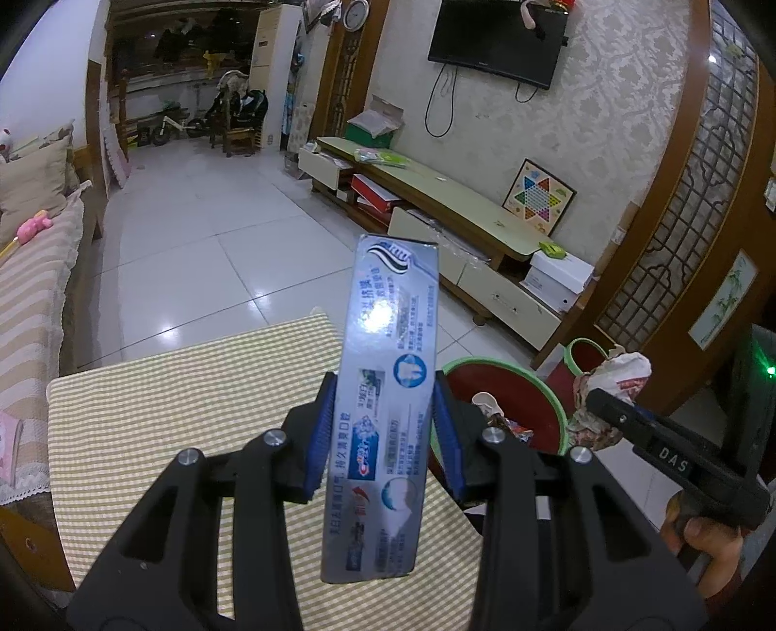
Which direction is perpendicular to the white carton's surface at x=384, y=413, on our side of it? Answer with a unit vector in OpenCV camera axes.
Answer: (0.12, -0.34, -0.93)
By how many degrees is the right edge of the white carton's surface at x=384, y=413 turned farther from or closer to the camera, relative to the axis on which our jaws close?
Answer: Farther from the camera by 6 degrees
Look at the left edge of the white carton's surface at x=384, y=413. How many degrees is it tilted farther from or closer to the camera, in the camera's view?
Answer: Closer to the camera by 6 degrees
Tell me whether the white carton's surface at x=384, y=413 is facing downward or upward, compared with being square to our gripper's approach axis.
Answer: Upward
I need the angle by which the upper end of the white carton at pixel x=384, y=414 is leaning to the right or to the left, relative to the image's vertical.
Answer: To the right by 6 degrees
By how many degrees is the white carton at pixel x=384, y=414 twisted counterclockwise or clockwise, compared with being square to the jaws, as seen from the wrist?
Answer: Clockwise by 7 degrees
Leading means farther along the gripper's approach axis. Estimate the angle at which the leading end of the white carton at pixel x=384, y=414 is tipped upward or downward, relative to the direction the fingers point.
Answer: Upward by 52 degrees
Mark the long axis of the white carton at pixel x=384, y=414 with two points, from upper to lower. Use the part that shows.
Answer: x=400, y=237 and x=366, y=587
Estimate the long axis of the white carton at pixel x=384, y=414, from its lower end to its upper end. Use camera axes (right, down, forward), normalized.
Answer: (0.09, -0.93, 0.35)
